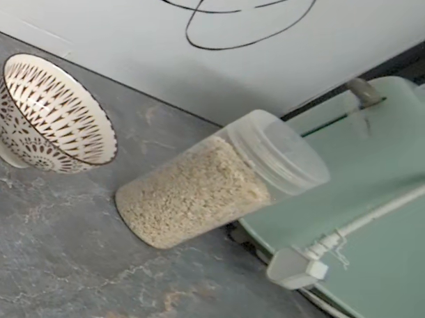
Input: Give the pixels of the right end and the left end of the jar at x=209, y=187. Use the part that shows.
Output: x=304, y=140 and x=129, y=227
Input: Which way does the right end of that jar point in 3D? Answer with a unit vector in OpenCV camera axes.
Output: [0.78, -0.56, -0.29]
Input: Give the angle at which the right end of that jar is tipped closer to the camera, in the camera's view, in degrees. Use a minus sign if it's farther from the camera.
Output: 19
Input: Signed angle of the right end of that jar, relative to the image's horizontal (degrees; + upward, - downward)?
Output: 26
